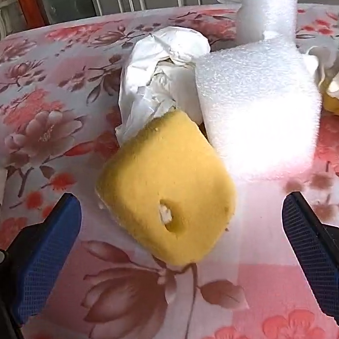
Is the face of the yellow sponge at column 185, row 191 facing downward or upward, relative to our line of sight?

down

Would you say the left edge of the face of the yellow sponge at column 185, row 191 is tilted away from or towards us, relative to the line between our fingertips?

towards

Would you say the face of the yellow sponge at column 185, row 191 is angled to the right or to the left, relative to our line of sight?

right

